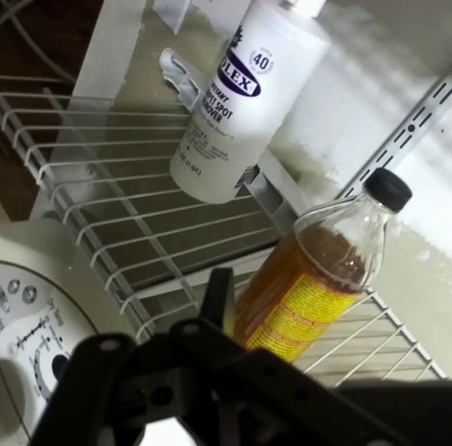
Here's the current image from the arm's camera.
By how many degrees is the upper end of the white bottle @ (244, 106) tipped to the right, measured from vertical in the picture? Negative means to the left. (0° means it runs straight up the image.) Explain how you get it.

Ends: upper (303, 9); lower (190, 196)
Result: 31

